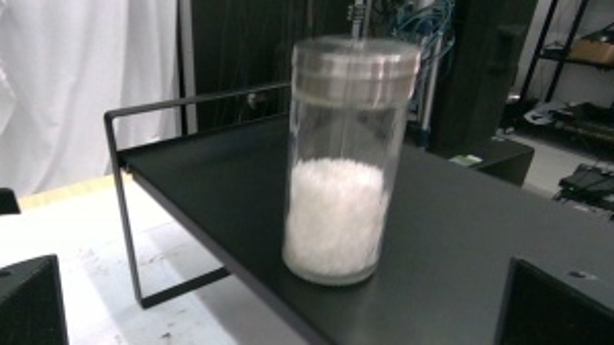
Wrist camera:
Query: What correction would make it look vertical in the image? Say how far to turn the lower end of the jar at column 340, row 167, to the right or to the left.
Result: turn it 7 degrees to the right
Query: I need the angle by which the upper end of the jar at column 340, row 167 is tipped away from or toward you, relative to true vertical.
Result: 1 degree toward me
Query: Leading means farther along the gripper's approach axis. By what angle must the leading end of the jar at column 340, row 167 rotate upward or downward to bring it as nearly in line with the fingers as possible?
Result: turn it 74 degrees upward
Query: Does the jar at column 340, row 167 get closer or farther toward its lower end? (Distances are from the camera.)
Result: farther
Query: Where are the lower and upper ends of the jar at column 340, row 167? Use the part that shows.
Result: column 325, row 283 and column 356, row 38
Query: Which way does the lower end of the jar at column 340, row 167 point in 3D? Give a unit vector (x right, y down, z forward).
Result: [-0.06, 0.91, 0.41]
